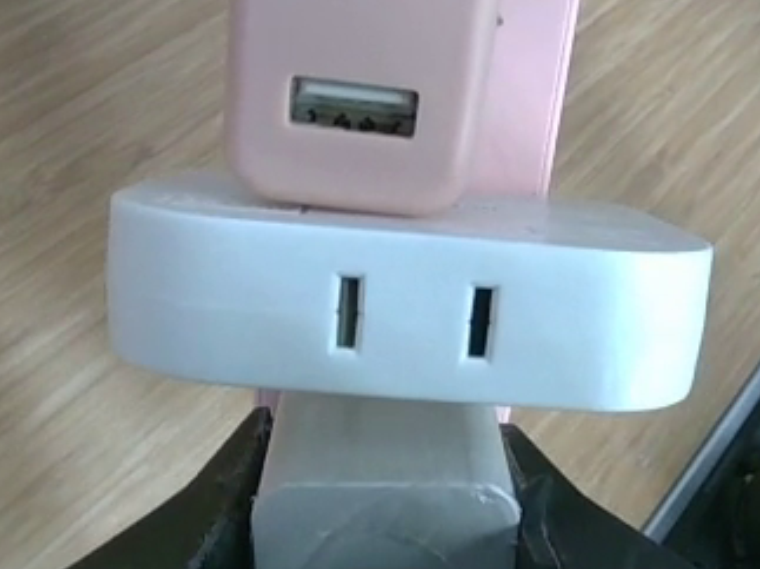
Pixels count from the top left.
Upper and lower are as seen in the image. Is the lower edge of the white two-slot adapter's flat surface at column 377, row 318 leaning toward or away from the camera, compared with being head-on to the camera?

away

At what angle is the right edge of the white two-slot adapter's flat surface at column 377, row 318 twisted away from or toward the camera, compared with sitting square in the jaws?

0°

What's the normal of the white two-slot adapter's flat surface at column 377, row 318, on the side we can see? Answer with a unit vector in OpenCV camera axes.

[-0.02, 0.16, -0.99]

